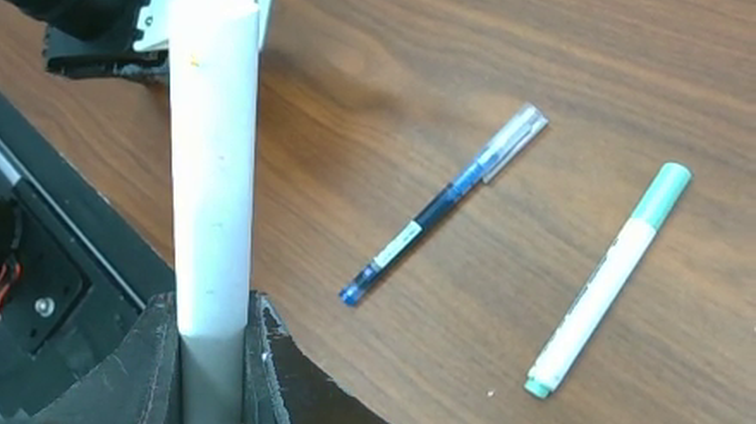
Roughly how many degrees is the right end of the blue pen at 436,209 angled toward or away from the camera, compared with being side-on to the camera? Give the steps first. Ends: right 540,112; left 341,299
Axis, left to right (right, down, forward): [0.71, -0.70, 0.01]
Result: away by 4 degrees
